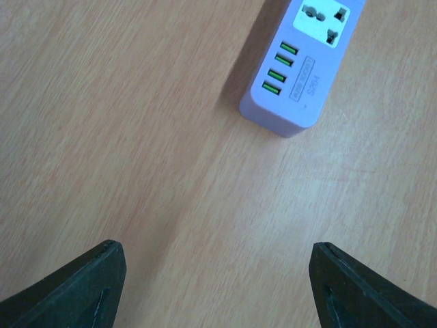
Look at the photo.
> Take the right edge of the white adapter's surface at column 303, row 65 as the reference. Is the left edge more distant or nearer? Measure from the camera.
nearer
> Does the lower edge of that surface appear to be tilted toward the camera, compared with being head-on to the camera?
yep
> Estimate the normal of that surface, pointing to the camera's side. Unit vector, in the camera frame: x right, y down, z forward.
(0.12, -0.12, -0.99)
